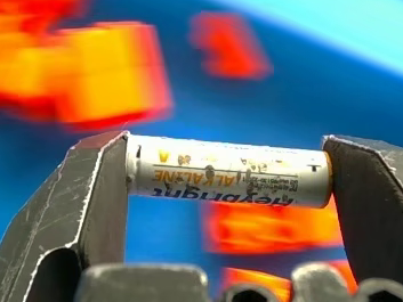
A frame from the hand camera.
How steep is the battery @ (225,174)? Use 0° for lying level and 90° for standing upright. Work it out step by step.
Ends: right (332,183); left (122,165)
Axis, left to right (right, down, forward): [0.99, 0.09, 0.08]
Up: [0.17, -0.23, -0.96]
Result: 4°
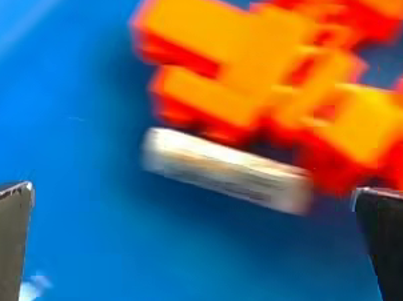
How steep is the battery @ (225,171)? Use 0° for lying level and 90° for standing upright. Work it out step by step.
Ends: right (311,197); left (142,145)
Axis, left to right (right, down, forward): [0.95, 0.29, -0.07]
Up: [0.01, -0.34, -0.94]
Result: 1°
